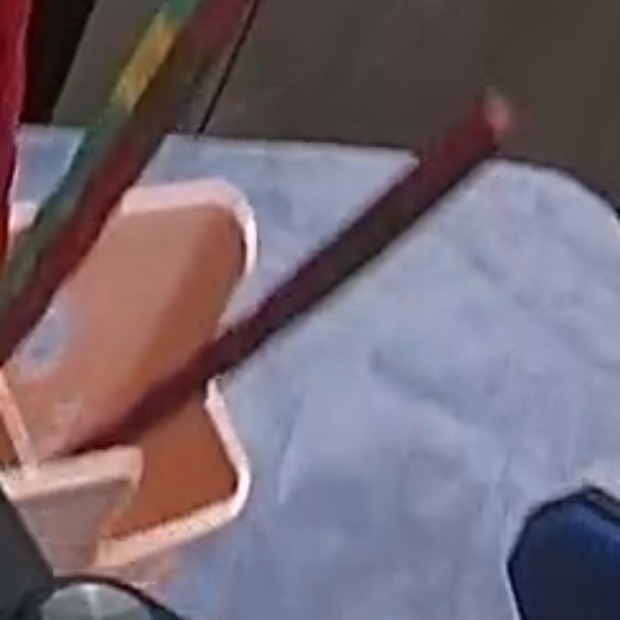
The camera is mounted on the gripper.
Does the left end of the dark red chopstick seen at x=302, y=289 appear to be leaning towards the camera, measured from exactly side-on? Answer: Nope
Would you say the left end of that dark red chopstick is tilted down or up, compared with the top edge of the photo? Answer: Down
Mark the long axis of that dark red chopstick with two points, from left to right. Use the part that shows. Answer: x=83, y=457 and x=509, y=107
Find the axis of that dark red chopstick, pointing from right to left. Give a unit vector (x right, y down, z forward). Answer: [-0.70, 0.52, 0.49]
